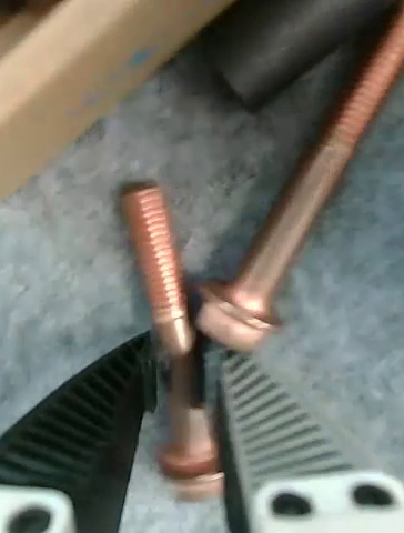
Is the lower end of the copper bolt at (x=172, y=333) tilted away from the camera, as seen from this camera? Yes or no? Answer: yes
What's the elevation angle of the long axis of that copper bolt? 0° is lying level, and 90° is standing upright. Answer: 1 degree
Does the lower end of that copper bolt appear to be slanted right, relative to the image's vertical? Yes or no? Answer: yes
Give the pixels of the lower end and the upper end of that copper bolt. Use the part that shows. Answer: (x=202, y=496) and (x=145, y=183)
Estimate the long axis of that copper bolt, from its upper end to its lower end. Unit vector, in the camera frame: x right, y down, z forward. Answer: x=0.15, y=0.95, z=0.28
